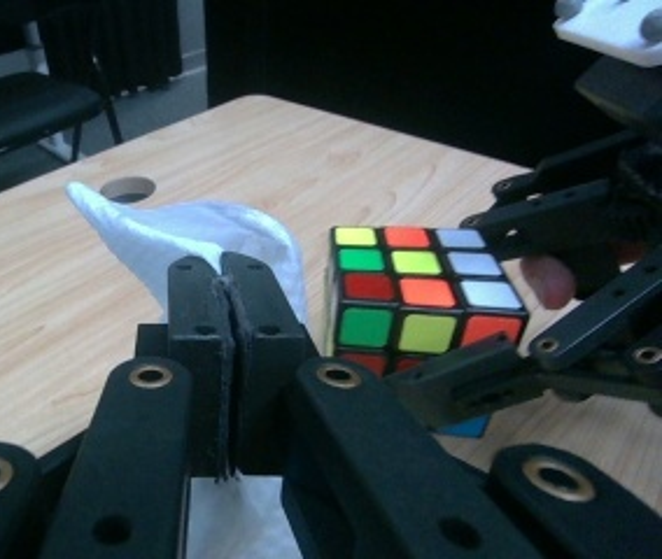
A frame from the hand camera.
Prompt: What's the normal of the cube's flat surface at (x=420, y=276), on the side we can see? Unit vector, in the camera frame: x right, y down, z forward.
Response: (0.10, -0.83, -0.54)

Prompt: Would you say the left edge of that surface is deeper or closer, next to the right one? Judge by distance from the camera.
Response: Closer

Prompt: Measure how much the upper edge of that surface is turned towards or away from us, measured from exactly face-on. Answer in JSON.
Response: {"direction": "away", "degrees": 58}

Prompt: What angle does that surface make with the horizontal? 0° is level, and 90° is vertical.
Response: 5°

